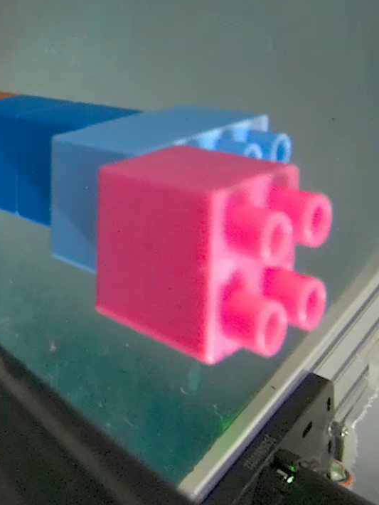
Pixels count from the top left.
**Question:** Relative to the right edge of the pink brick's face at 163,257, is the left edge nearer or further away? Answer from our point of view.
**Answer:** Further away

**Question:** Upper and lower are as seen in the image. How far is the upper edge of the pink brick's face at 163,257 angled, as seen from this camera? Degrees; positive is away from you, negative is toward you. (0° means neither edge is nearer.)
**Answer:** -15

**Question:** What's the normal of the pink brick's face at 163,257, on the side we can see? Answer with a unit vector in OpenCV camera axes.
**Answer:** (-0.40, 0.23, -0.89)

